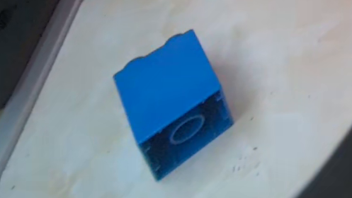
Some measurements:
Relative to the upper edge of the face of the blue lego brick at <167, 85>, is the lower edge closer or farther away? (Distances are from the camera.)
closer
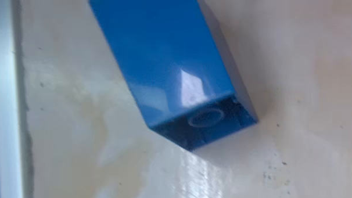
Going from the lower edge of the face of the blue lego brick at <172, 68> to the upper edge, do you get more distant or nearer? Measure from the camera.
more distant
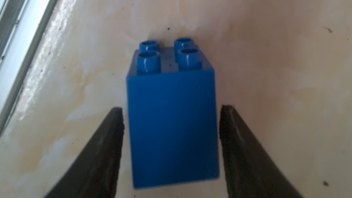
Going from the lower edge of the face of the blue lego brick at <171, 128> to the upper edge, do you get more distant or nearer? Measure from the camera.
nearer
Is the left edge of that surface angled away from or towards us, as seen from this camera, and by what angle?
5° towards us
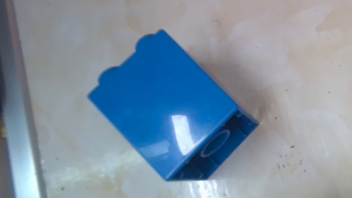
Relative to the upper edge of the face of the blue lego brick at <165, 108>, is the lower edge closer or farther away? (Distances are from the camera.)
closer
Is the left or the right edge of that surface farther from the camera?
the left edge
